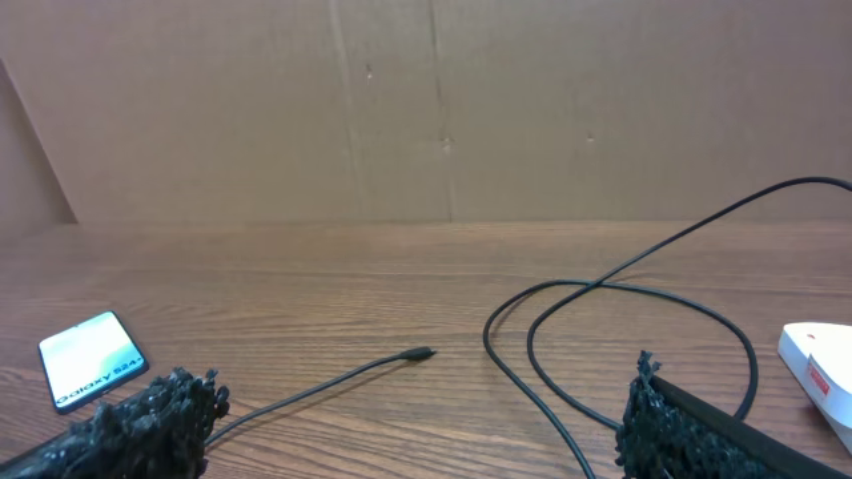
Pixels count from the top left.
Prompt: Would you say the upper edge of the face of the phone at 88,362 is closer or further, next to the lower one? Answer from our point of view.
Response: Further

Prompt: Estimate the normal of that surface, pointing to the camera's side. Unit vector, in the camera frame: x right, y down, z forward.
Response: [-0.14, -0.88, -0.45]

